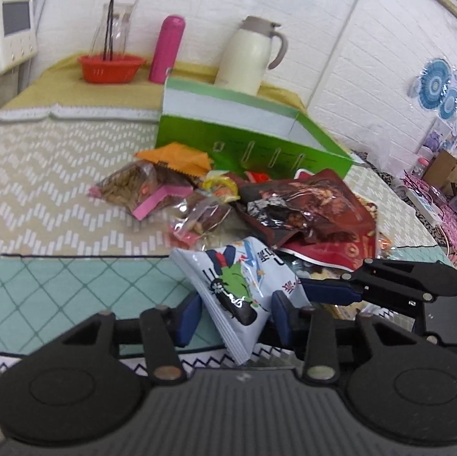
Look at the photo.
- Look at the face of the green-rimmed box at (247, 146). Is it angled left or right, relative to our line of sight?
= right
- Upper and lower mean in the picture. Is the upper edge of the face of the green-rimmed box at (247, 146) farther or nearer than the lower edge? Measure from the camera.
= nearer
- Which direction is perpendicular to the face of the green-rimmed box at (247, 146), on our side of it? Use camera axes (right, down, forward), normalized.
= [0.18, 0.71, -0.68]
